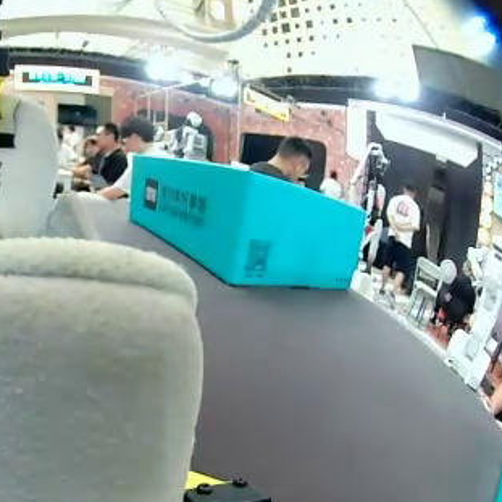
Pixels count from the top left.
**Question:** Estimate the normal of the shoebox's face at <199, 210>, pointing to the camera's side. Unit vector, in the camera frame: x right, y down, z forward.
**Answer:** [-0.73, -0.06, -0.68]

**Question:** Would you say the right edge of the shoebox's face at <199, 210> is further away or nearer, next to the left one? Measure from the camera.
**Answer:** nearer

